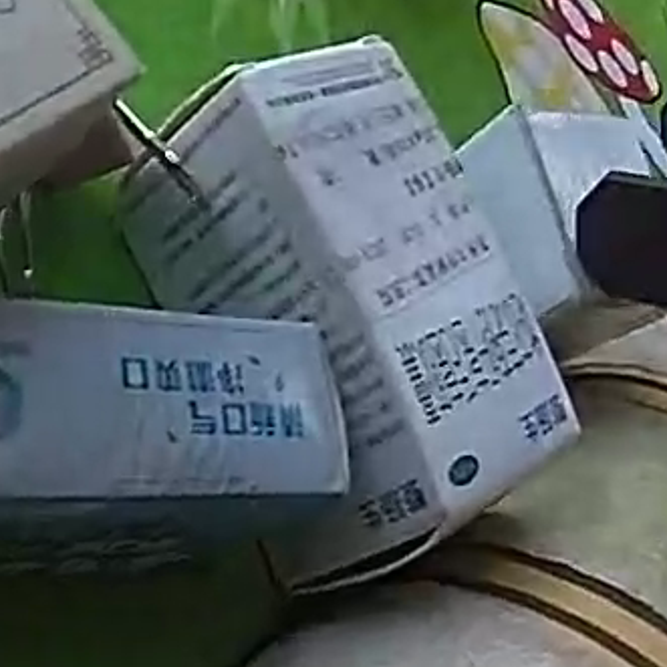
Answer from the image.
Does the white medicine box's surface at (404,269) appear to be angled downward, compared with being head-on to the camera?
No
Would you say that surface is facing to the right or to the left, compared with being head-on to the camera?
Right
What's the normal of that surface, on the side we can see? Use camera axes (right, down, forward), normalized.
(0.63, -0.40, -0.67)
